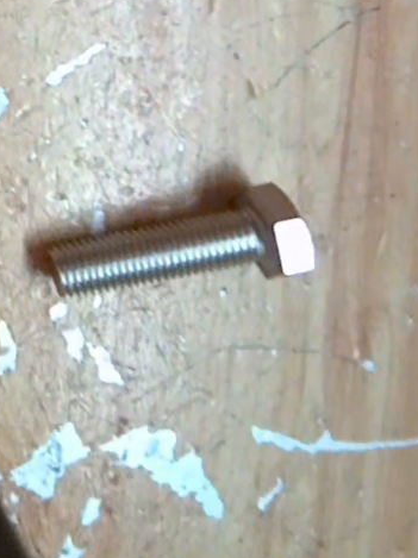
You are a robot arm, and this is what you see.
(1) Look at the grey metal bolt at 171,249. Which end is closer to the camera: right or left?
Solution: The left end.
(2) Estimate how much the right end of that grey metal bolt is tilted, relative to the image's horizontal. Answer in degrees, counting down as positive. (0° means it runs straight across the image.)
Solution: -10
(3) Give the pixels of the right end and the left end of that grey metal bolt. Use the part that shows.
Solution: 308,224 and 49,271
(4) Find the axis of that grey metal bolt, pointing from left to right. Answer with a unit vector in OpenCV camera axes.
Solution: (0.92, -0.25, 0.31)
